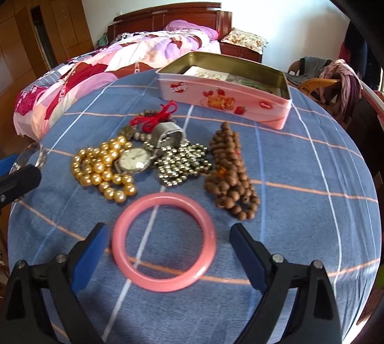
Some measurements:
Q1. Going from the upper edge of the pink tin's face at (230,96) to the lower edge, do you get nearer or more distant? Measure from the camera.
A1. more distant

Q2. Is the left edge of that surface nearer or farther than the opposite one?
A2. farther

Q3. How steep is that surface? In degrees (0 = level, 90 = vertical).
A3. 89°

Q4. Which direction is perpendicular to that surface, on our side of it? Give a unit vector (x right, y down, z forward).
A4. [-0.39, 0.73, -0.56]

